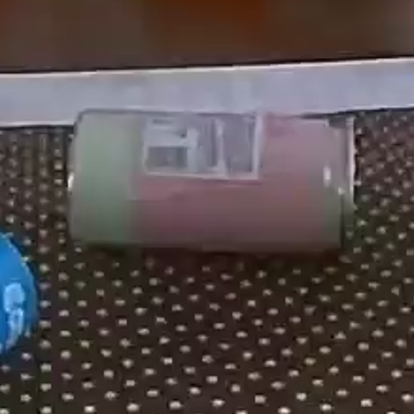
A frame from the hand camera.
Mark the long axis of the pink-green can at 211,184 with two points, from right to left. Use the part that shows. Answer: 354,185 and 68,181
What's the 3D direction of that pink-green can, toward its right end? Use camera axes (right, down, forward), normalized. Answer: [1.00, 0.02, -0.03]
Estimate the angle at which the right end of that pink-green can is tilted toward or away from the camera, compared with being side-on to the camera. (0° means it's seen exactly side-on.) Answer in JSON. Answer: {"direction": "toward", "degrees": 2}
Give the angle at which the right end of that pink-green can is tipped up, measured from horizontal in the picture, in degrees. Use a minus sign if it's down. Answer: -1
